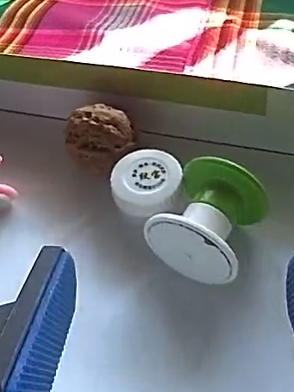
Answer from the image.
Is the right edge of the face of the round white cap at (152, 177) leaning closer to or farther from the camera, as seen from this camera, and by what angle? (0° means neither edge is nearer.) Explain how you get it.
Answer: Normal (right, down, forward): x=-0.11, y=-0.60, z=-0.79
Result: closer to the camera by 7 degrees
